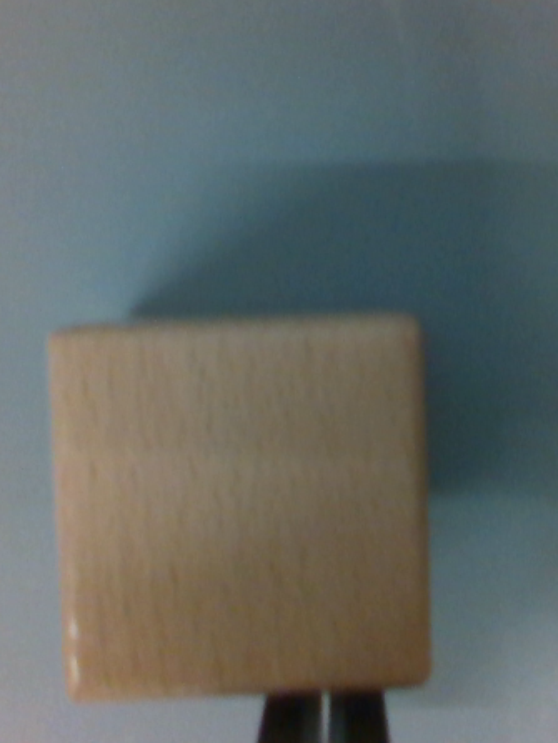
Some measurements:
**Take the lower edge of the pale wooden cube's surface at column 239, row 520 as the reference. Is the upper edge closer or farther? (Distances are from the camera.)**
Closer.

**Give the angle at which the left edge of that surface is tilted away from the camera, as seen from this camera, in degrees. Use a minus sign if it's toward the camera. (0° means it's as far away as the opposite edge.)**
5

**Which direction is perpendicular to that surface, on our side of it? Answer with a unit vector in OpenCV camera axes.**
[-0.05, 0.09, -0.99]

